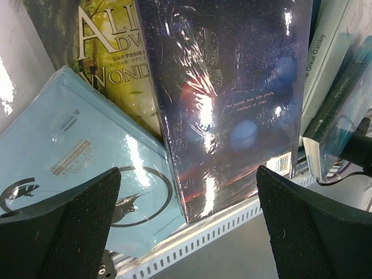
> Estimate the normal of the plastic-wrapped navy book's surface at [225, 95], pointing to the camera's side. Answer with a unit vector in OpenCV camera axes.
x=0.35, y=0.41, z=-0.84
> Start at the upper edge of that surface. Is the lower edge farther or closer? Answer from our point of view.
Farther.
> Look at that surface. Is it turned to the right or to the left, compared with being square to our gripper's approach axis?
To the right.
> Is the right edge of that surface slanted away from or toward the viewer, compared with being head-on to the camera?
Away from the viewer.
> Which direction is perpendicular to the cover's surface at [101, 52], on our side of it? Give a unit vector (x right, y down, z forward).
x=0.22, y=0.47, z=-0.85
